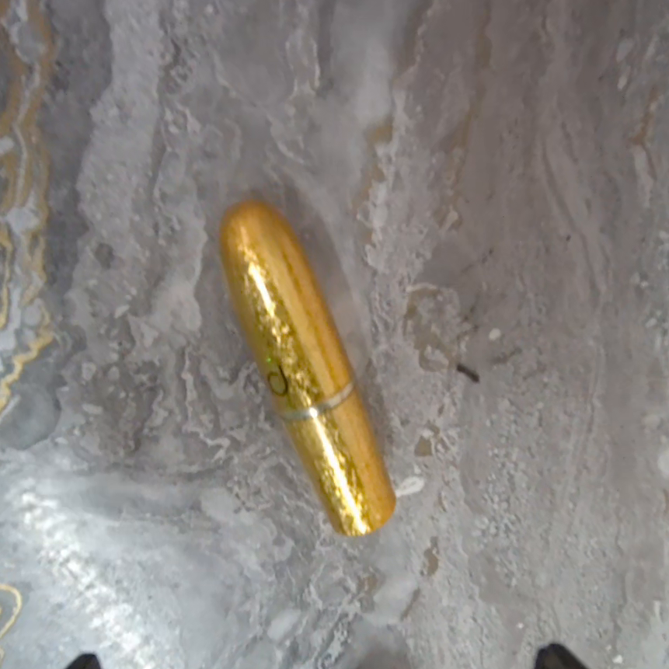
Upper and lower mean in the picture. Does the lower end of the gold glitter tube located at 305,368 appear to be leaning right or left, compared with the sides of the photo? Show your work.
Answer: Ends: lower 368,533; upper 241,202
Result: right
